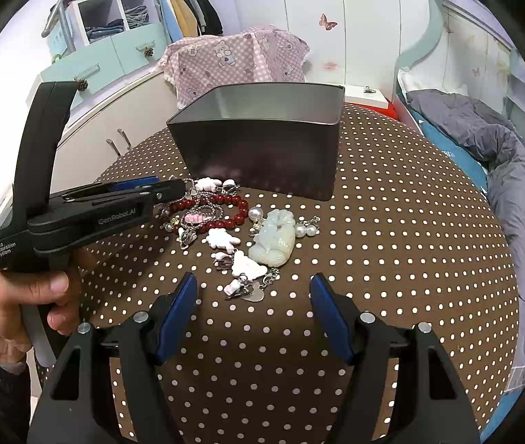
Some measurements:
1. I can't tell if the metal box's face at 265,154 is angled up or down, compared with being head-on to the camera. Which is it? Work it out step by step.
Normal (right, down, forward): (-0.35, 0.77, -0.54)
Result: Down.
